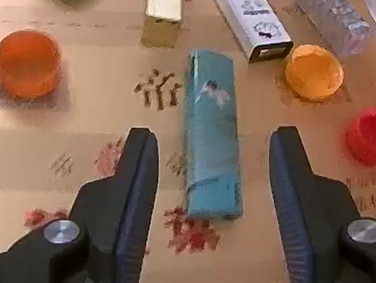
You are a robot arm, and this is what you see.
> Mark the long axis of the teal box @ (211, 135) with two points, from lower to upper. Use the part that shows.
(217, 221) and (206, 49)
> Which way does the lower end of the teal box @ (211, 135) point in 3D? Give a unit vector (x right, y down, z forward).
(0.03, 0.89, -0.45)
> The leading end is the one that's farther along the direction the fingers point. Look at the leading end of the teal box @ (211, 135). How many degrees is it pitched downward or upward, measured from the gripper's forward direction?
up by 33°
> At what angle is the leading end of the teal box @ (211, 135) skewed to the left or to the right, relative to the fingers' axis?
left by 4°
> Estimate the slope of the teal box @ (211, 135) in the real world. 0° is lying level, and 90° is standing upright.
4°
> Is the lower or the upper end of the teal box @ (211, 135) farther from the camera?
upper
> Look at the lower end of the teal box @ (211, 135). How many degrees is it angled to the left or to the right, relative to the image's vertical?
right by 4°
